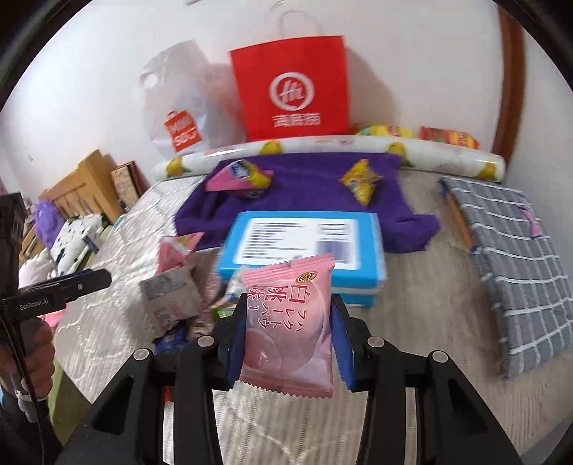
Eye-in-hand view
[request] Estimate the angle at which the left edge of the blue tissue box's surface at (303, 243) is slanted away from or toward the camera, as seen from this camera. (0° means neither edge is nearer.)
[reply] Away from the camera by 6°.
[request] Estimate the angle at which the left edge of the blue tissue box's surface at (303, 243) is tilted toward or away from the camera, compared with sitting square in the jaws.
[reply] Away from the camera by 7°.
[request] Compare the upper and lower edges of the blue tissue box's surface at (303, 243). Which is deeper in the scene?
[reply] The upper edge.
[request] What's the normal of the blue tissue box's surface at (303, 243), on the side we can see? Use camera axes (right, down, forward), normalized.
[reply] [-0.14, -0.69, -0.71]
